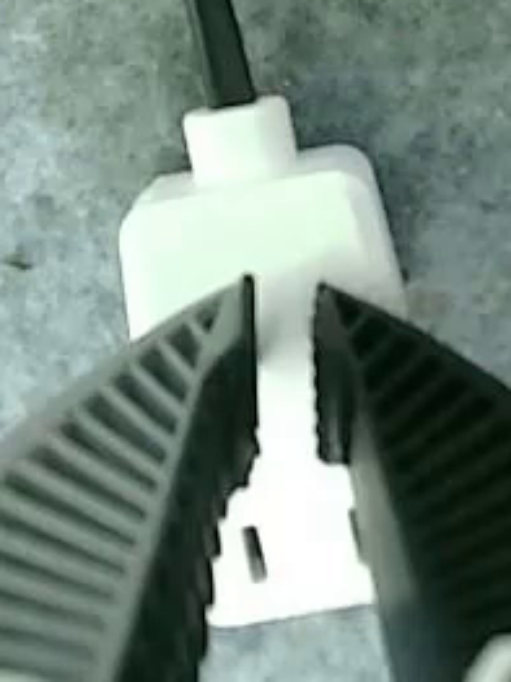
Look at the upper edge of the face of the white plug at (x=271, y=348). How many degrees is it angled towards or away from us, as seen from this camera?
Towards by 17 degrees.
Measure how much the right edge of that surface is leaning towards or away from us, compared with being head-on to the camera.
Towards by 7 degrees.
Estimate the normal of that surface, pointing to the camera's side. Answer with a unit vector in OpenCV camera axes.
(-0.14, 0.28, -0.95)
